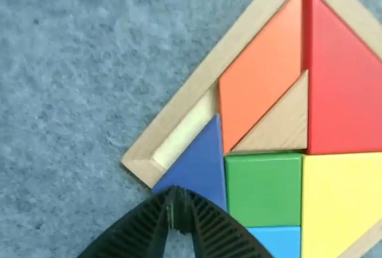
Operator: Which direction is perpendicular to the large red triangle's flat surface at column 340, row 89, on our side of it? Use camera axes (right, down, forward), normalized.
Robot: x=-0.03, y=0.14, z=-0.99
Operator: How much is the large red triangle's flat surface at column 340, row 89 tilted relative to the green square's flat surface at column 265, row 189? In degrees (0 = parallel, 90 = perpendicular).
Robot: 2°
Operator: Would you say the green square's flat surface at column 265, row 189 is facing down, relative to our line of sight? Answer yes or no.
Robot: yes
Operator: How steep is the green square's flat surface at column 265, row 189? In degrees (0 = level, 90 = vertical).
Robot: 1°
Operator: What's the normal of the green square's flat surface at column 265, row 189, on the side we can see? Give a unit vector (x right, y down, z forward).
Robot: x=-0.05, y=0.17, z=-0.98
